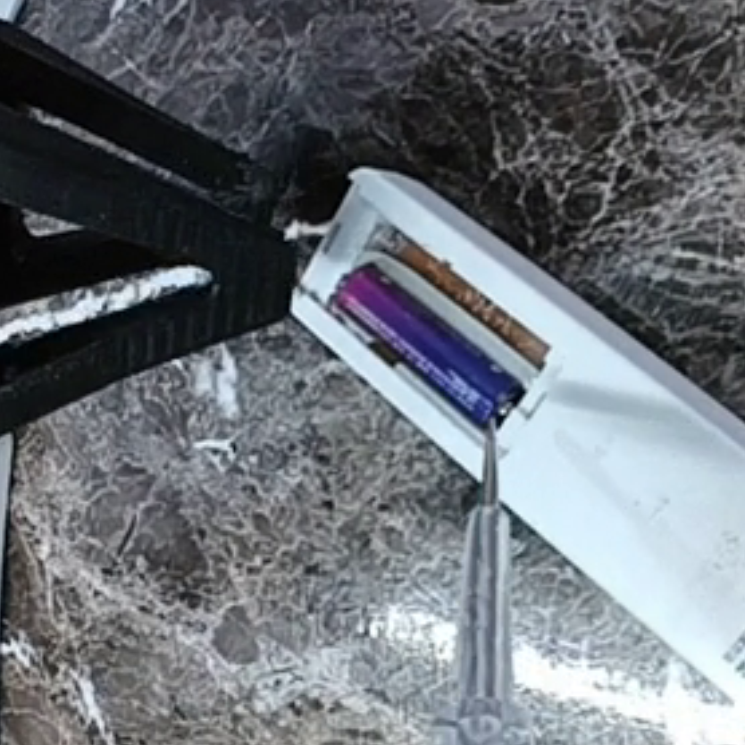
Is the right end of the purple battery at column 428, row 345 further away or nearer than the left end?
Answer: Nearer.
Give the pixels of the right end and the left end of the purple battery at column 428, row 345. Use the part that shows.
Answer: column 507, row 413 and column 348, row 276
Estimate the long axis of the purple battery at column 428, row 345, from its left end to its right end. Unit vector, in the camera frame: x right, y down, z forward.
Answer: x=0.64, y=0.58, z=-0.50
